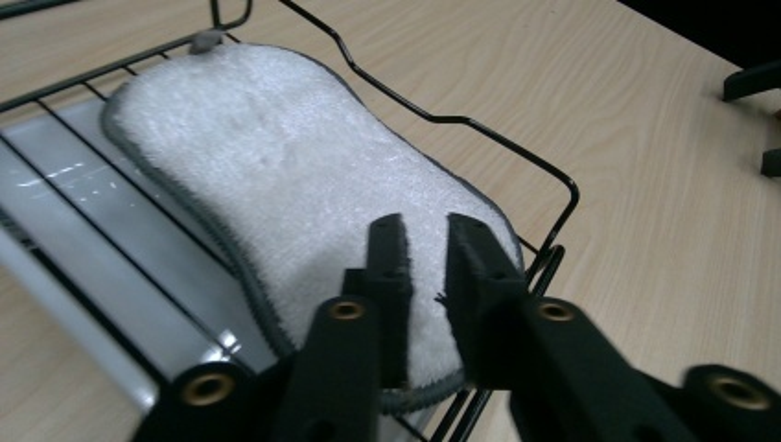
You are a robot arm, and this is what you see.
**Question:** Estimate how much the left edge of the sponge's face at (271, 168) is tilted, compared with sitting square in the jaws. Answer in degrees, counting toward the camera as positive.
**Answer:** 13

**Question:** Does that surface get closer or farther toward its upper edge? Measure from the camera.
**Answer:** Farther.

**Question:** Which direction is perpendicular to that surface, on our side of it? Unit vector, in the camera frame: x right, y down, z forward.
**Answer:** [0.23, -0.53, -0.82]

